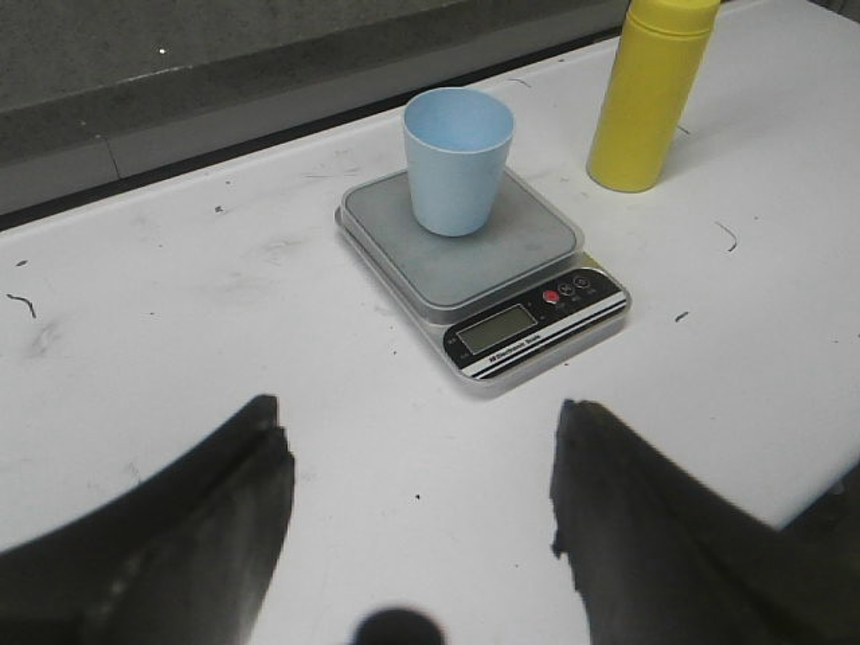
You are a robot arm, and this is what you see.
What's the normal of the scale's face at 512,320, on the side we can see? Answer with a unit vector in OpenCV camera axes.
(0.13, -0.57, -0.81)
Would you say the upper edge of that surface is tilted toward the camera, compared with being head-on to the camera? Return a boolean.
false
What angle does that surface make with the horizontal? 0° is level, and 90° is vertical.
7°
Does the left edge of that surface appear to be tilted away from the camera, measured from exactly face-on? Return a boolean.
false
